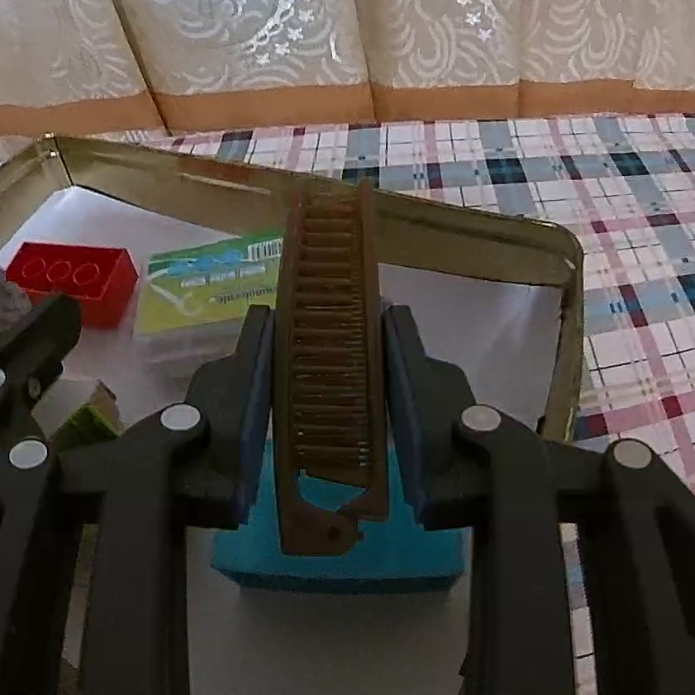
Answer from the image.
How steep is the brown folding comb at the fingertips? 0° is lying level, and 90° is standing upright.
11 degrees.
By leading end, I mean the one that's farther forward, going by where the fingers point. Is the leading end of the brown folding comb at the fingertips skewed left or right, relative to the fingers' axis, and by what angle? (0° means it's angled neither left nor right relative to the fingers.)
0 degrees.
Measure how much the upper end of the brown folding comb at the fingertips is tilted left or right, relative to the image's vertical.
1 degree left.
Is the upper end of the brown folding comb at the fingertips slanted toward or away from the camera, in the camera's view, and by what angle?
25 degrees away.
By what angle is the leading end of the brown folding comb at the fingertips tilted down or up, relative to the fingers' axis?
33 degrees up.
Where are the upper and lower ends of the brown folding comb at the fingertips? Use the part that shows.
(x=327, y=181) and (x=331, y=556)
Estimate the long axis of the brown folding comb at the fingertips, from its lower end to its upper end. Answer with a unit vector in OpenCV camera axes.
x=-0.03, y=-0.91, z=0.40
